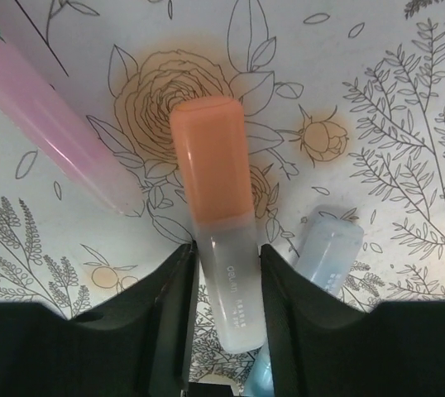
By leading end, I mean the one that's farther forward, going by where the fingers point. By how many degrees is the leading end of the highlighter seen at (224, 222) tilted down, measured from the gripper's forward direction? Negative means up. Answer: -67
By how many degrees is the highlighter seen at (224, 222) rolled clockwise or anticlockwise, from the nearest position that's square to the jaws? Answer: 7° anticlockwise
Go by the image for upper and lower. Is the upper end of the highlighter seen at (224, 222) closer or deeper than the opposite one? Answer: closer
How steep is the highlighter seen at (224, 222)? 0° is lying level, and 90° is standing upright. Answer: 1°
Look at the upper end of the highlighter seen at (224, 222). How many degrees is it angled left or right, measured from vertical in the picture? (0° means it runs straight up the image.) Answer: 8° left
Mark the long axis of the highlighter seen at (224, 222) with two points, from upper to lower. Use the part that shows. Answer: (206, 97) and (243, 352)
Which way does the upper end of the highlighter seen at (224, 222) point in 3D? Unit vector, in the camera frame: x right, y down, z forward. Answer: x=-0.13, y=-0.89, z=-0.44
